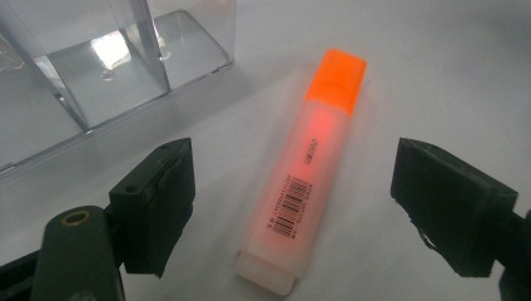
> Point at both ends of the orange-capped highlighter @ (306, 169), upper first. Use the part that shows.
(349, 53) and (262, 286)
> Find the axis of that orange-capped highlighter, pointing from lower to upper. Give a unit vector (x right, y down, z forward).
x=0.38, y=-0.80, z=0.47
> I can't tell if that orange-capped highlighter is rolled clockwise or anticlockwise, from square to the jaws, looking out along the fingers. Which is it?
Clockwise
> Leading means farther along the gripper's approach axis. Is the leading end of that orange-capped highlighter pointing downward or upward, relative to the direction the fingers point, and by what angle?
Upward by 42 deg
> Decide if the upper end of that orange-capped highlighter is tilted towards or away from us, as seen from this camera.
Away from us
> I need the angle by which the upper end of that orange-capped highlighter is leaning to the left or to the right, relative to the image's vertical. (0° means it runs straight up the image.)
To the right by 20 deg
